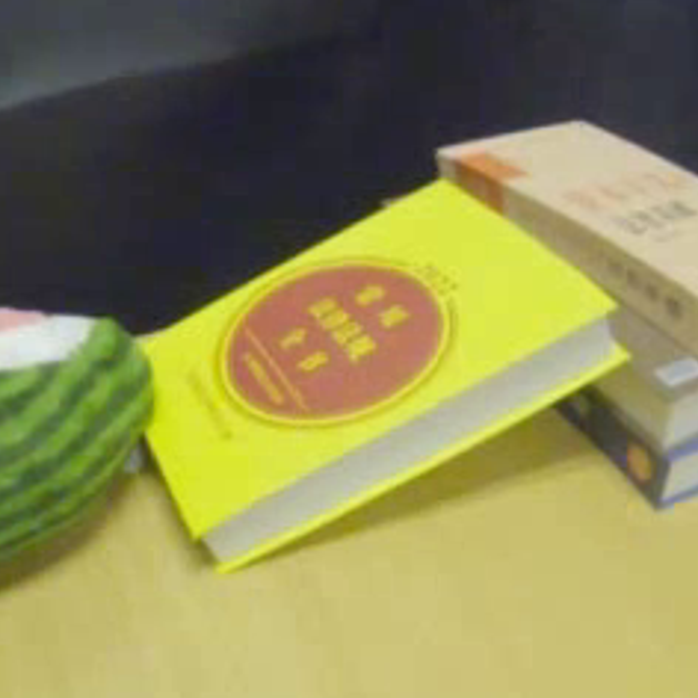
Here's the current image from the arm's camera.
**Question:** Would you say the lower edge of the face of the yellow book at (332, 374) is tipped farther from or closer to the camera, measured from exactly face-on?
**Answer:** closer to the camera

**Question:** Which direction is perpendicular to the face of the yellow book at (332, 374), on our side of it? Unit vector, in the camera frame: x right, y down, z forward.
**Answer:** x=-0.30, y=-0.69, z=-0.65

